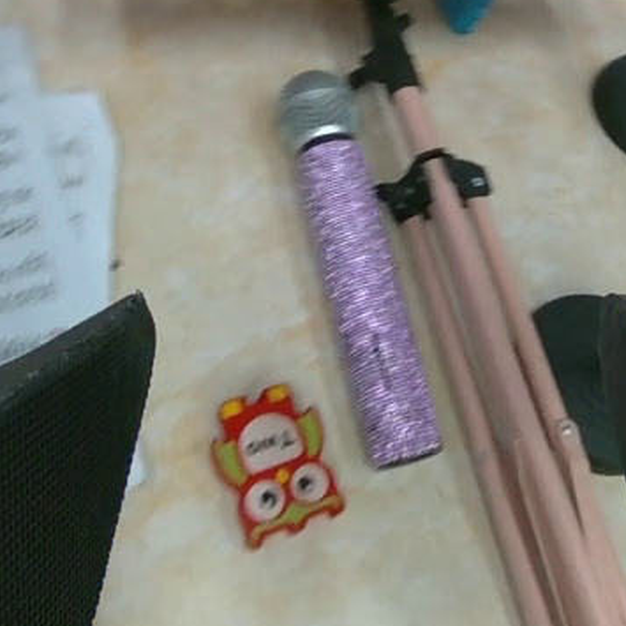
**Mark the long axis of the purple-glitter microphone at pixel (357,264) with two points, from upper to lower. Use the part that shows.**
(305,72) and (411,460)

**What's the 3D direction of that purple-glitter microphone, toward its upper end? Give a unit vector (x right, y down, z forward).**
x=-0.23, y=-0.92, z=0.32

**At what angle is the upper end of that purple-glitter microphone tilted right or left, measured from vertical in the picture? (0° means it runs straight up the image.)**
15 degrees left

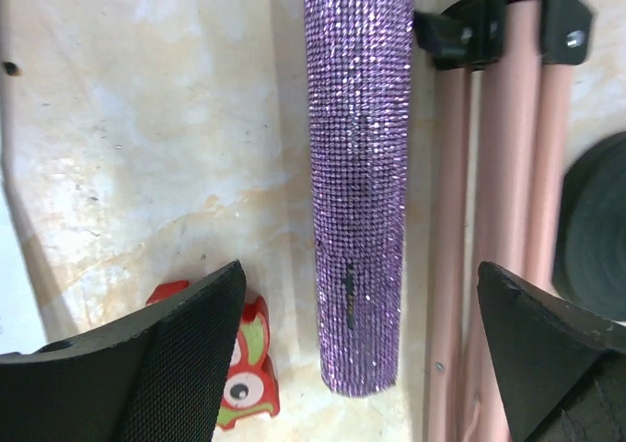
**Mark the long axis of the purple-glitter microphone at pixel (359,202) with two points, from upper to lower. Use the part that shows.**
(358,0) and (360,395)

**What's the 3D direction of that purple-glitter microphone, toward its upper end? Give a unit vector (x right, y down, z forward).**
x=-0.03, y=-0.97, z=-0.23

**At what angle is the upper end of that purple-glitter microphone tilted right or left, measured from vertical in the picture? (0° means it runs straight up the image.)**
0 degrees

